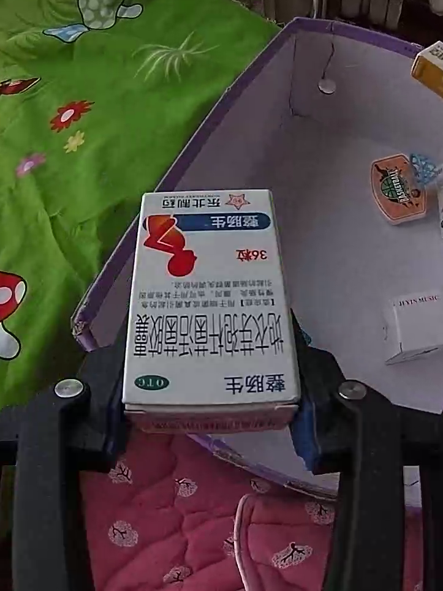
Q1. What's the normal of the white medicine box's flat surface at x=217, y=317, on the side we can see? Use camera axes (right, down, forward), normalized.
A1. (0.03, -0.46, -0.89)

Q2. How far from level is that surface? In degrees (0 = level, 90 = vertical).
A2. 10°

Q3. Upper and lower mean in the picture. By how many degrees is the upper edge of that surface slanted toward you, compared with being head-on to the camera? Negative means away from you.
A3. -24

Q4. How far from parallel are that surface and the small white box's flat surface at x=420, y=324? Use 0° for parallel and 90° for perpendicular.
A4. 10°

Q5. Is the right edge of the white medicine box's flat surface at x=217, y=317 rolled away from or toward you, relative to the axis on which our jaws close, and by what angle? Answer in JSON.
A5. {"direction": "toward", "degrees": 1}

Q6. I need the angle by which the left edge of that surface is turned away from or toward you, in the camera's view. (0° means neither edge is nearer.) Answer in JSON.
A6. {"direction": "toward", "degrees": 1}

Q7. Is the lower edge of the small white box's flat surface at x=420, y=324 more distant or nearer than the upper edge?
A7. nearer

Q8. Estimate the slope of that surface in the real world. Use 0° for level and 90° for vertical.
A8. 1°

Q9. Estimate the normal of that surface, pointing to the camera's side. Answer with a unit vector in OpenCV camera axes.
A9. (-0.10, -0.34, -0.94)

